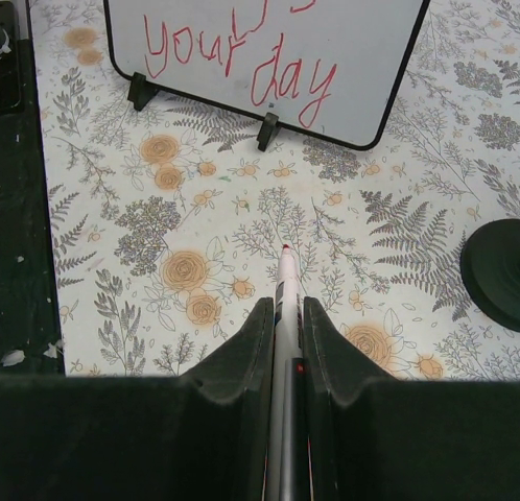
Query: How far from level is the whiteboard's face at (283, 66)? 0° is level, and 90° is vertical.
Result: 72 degrees.
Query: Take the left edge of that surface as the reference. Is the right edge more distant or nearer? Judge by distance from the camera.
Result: Nearer.
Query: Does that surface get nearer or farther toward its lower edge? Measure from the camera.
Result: Farther.
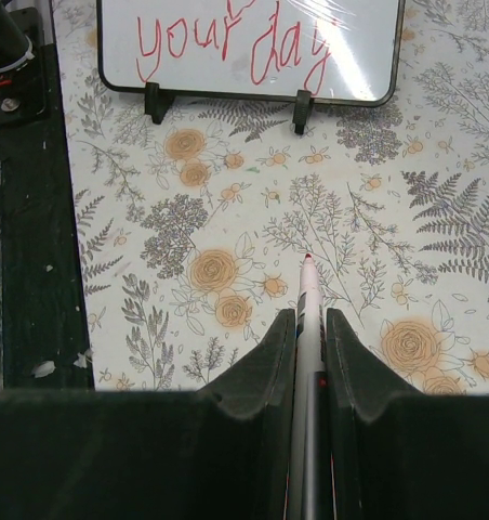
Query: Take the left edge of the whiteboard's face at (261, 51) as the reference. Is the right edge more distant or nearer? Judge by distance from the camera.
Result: Nearer.
